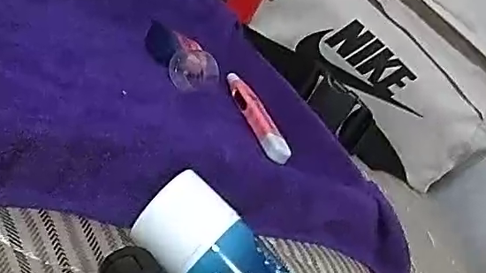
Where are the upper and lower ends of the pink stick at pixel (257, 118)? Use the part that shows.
(229, 73) and (284, 163)
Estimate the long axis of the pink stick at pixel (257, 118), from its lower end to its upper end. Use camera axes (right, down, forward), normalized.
(-0.34, -0.61, 0.71)
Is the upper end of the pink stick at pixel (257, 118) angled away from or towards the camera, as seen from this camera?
Away
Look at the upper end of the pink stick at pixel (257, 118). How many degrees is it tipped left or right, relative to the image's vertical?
32° left
